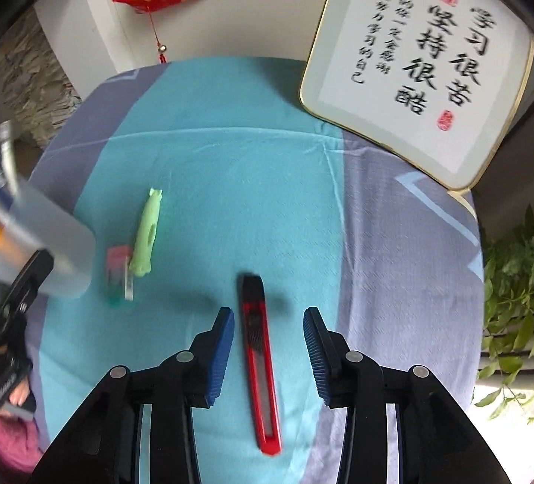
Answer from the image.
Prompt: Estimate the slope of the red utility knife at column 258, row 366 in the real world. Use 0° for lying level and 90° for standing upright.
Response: 1°

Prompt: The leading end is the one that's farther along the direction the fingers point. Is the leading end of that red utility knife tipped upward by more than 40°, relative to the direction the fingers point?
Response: Yes

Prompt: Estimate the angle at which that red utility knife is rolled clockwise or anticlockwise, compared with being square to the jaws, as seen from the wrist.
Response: 7° anticlockwise

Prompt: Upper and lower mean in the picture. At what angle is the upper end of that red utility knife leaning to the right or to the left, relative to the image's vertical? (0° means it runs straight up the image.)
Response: 7° to the left

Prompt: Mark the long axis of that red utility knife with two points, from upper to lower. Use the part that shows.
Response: column 249, row 273 and column 270, row 456

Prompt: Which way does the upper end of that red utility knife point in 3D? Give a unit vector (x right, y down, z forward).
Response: [-0.10, -0.94, 0.33]

